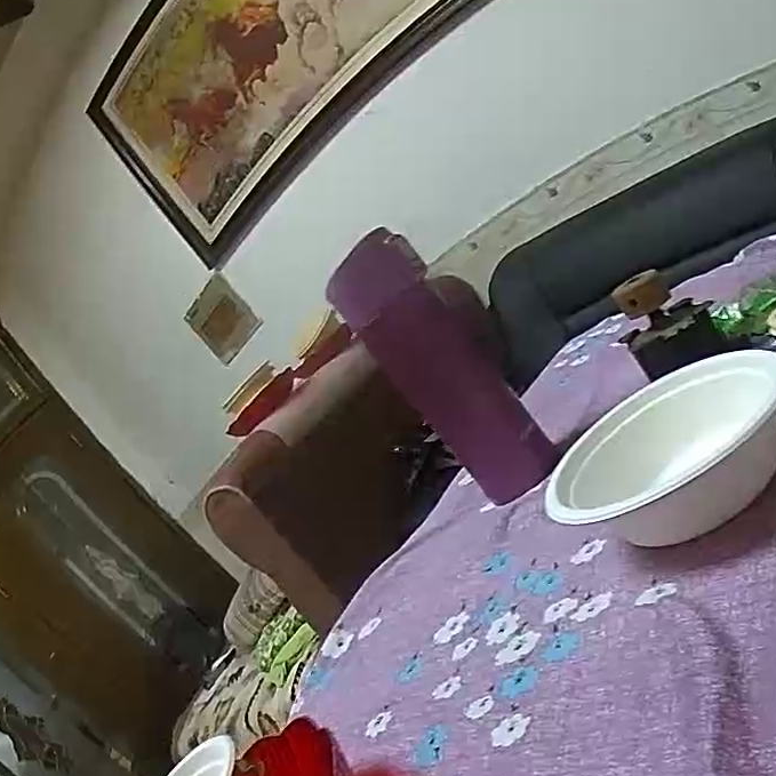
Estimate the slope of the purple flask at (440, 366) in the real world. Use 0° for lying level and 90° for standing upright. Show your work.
Ends: lower (531, 489); upper (352, 246)
Axis, upper to lower (right, down, forward): x=0.62, y=0.78, z=0.10
Up: x=-0.64, y=-0.77, z=-0.08
Result: 88°
